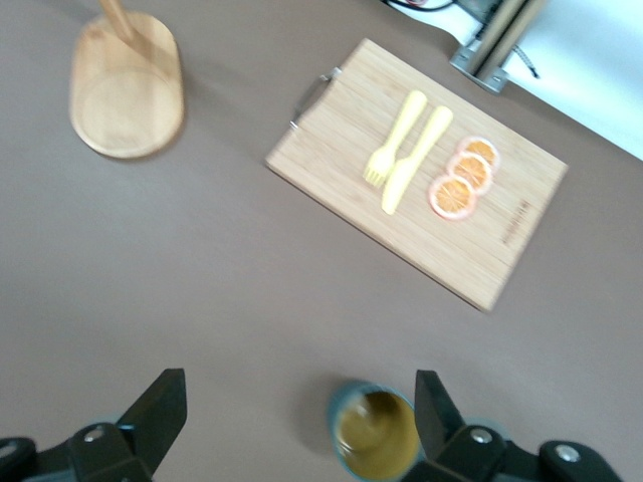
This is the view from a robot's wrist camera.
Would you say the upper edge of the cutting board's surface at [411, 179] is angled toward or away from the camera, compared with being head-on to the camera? away from the camera
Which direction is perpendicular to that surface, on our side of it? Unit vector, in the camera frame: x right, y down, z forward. x=0.07, y=-0.26, z=-0.96
